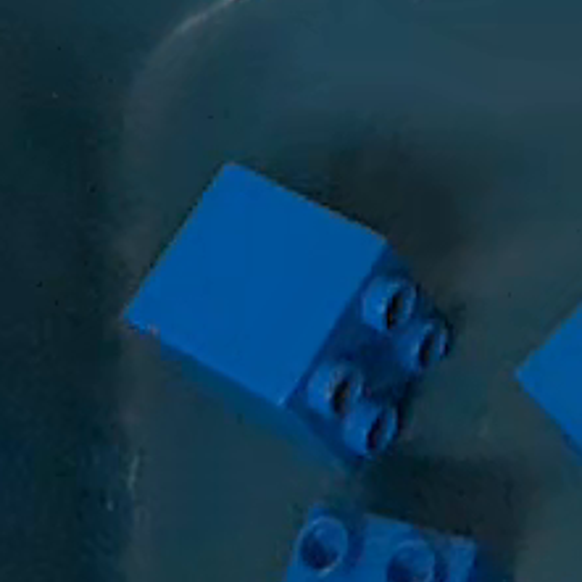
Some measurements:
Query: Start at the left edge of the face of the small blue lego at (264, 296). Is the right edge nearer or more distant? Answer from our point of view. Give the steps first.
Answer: Normal (right, down, forward): [-0.39, -0.43, -0.82]
Result: Nearer.
